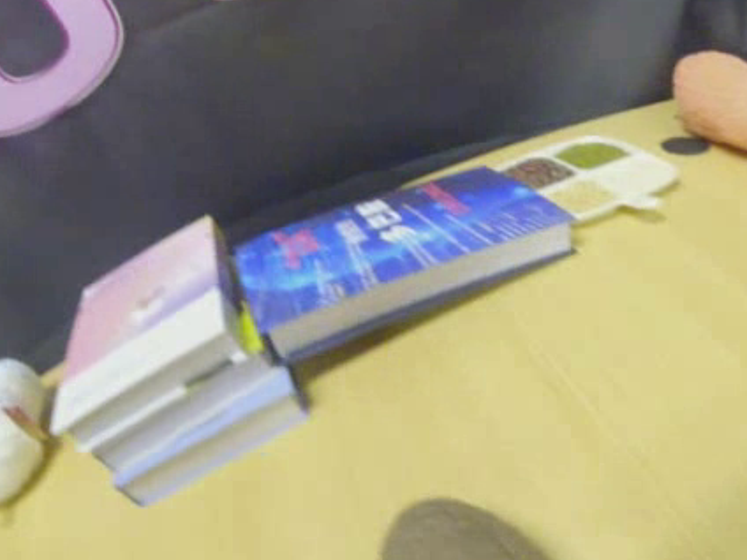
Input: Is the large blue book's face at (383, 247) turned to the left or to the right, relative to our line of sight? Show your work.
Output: Normal (right, down, forward): x=-0.25, y=-0.82, z=-0.51
Result: To the left.
